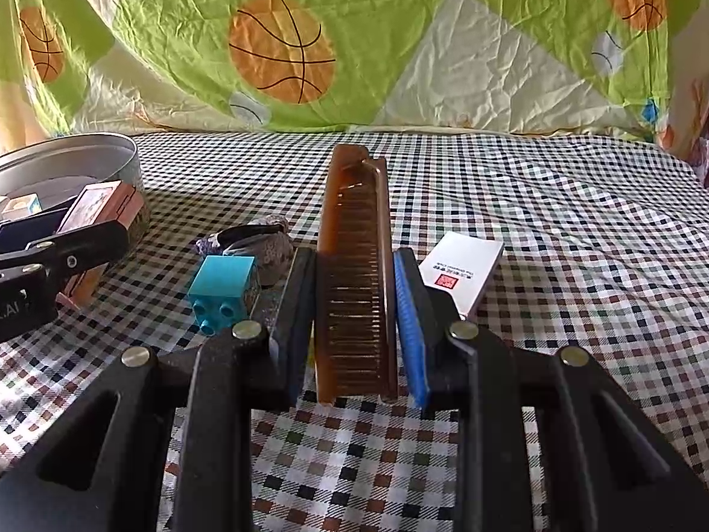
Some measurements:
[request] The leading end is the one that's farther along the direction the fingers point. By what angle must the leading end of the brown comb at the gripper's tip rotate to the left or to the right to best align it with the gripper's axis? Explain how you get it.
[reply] Ends: upper (x=355, y=144); lower (x=352, y=403)
Axis, lower to upper (right, down, forward): (0.01, -0.91, 0.42)
Fingers: (-0.01, -0.51, 0.86)
Result: Turn it left by 1 degree.
